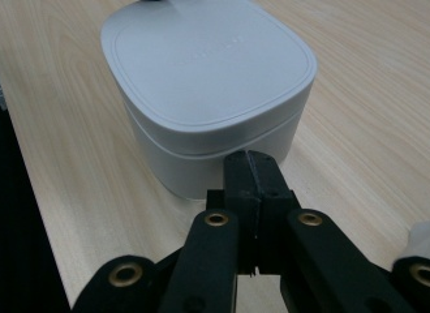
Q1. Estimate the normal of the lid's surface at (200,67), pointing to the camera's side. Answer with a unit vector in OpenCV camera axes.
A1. [0.00, -0.54, -0.84]

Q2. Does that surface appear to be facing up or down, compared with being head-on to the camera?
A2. Up.

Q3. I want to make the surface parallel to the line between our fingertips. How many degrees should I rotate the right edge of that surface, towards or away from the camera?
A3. Turn it 1 degree towards the camera.

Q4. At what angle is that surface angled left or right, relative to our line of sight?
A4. 4 degrees left.

